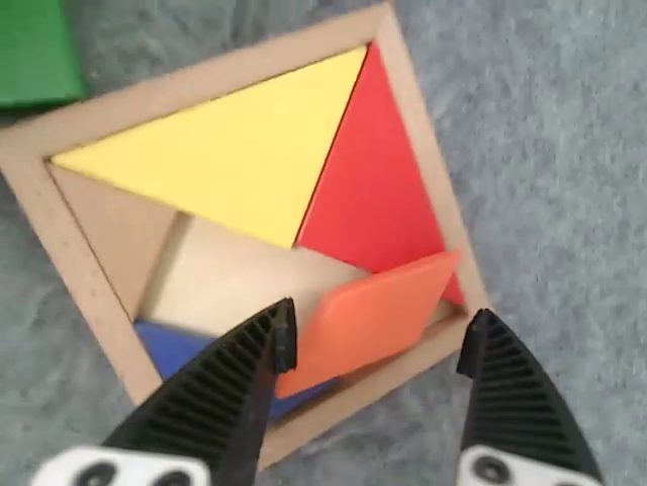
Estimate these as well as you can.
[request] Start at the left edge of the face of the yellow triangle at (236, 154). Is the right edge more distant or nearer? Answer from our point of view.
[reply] More distant.
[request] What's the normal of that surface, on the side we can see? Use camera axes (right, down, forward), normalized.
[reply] x=0.34, y=0.14, z=-0.93
